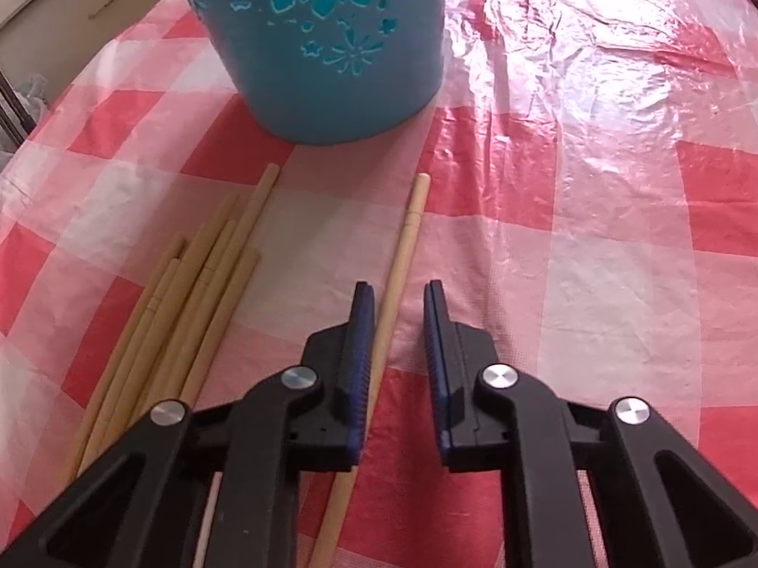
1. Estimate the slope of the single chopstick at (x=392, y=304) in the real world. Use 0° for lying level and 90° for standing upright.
1°
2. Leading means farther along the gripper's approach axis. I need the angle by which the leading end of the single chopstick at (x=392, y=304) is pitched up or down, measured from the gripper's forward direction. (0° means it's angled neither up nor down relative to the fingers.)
up by 38°
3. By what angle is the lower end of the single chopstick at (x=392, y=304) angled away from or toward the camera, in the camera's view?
toward by 24°
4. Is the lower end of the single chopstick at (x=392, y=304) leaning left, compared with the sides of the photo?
yes
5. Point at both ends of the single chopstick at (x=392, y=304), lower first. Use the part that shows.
(x=360, y=435) and (x=422, y=172)
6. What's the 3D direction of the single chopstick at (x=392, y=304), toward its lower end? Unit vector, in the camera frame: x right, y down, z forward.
(-0.23, 0.89, -0.40)
